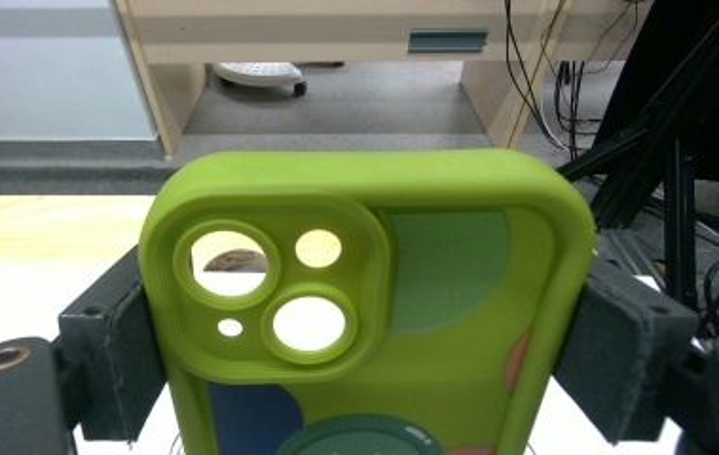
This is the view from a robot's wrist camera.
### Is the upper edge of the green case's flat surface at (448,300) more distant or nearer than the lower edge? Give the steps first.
Normal (right, down, forward): [0.13, 0.43, -0.89]
Result: nearer

